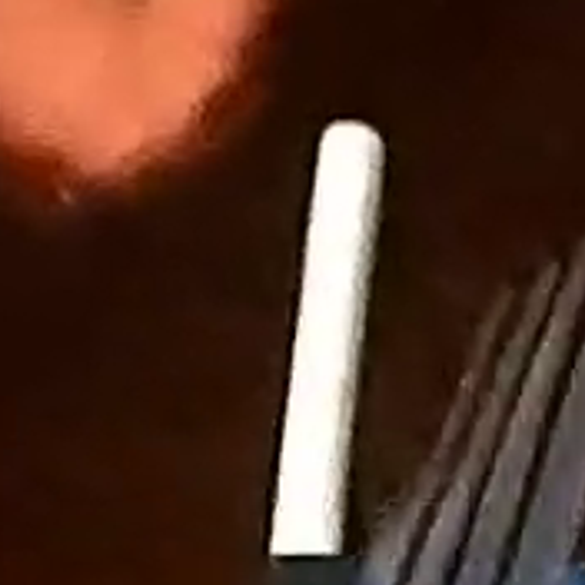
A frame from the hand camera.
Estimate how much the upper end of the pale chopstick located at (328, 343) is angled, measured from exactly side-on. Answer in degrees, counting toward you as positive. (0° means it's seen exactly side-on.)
-28
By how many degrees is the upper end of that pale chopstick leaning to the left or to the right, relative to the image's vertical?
To the right by 7 degrees.
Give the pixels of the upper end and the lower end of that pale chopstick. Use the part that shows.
(354, 124) and (302, 563)
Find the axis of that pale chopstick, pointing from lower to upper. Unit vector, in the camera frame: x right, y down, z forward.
[0.11, -0.86, 0.49]
